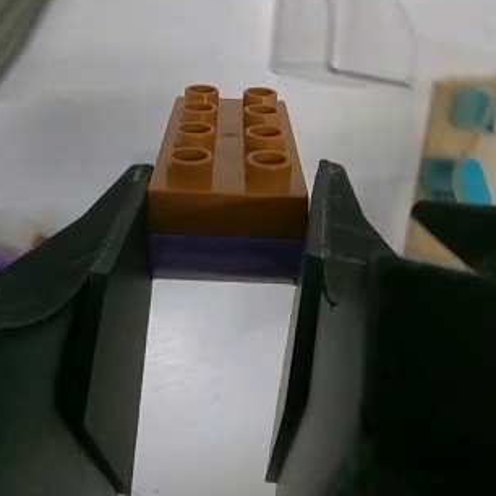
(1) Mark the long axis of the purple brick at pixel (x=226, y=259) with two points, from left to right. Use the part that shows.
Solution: (x=149, y=256) and (x=303, y=262)
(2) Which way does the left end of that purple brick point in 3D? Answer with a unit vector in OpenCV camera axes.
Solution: [-1.00, -0.03, -0.05]
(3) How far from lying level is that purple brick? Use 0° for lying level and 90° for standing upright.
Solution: 32°
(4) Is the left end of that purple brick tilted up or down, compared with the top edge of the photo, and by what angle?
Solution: up by 2°
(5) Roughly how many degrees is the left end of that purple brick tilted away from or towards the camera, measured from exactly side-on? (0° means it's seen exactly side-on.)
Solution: towards by 1°
